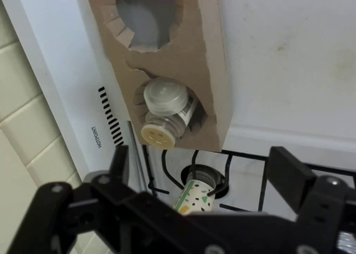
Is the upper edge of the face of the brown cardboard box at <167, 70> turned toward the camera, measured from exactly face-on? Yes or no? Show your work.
Normal (right, down, forward): (-0.33, 0.59, -0.74)
Result: Yes
